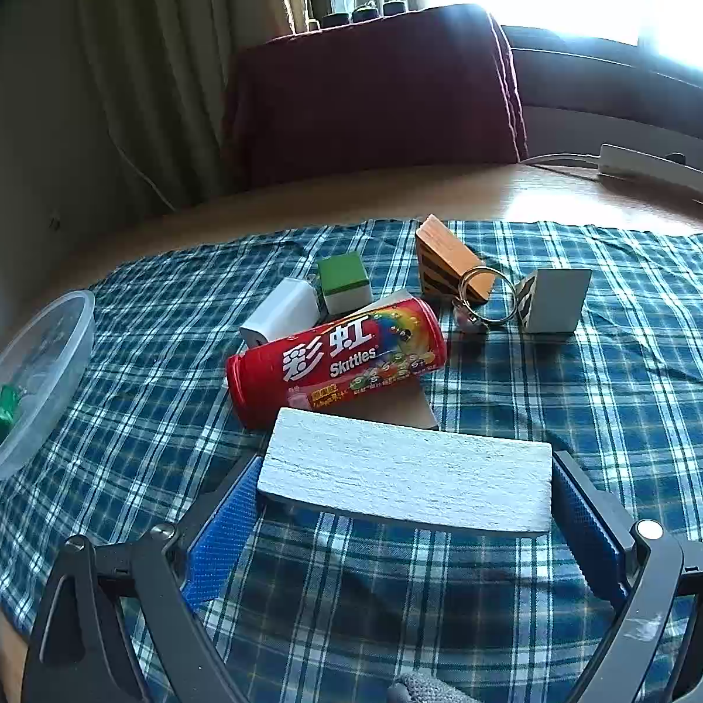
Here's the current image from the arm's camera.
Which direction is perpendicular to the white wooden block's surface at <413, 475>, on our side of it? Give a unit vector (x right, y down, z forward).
x=-0.11, y=-0.60, z=-0.79

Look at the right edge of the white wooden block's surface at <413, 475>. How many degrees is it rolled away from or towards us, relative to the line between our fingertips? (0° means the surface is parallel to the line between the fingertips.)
1 degree away.

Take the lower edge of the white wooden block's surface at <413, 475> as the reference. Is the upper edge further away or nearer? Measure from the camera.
Further away.

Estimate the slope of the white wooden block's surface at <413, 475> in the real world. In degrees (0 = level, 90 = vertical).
10 degrees.

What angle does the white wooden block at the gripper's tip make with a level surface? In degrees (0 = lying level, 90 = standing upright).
7 degrees.

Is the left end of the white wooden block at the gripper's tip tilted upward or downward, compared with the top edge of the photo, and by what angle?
8 degrees up.

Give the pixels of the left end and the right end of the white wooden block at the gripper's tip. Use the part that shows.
<264, 449> and <554, 490>

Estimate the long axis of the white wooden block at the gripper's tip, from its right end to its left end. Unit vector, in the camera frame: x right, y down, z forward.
x=-0.96, y=-0.12, z=0.23

